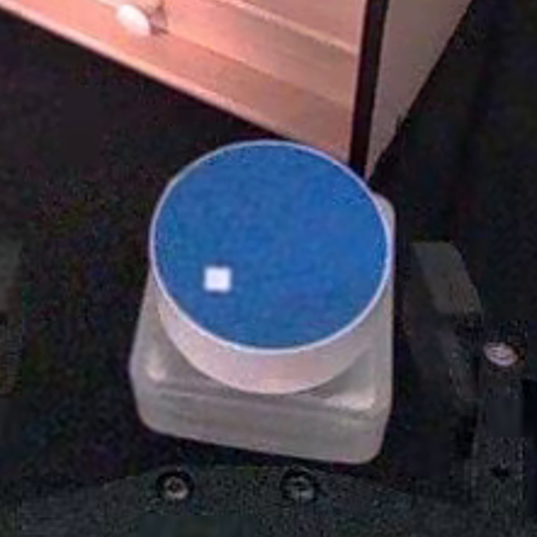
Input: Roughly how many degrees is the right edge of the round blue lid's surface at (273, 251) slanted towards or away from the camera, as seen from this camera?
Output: 1° away.
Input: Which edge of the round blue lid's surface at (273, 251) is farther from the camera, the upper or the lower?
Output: Upper.
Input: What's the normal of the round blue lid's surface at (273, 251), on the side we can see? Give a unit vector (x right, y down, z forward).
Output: x=0.01, y=-0.52, z=-0.86
